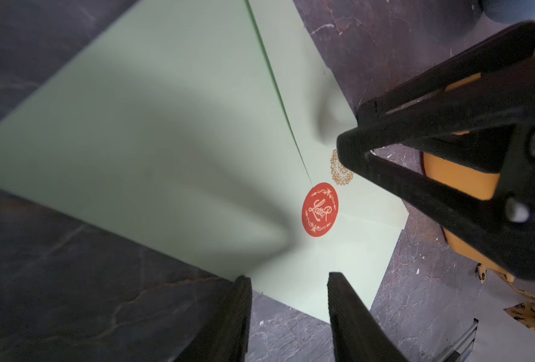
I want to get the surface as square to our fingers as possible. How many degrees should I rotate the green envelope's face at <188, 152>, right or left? turn it 37° left
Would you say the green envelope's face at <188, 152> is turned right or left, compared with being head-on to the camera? right
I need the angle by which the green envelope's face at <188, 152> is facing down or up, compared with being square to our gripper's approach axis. 17° up
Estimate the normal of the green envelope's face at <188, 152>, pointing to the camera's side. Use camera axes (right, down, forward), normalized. x=0.50, y=0.16, z=-0.85
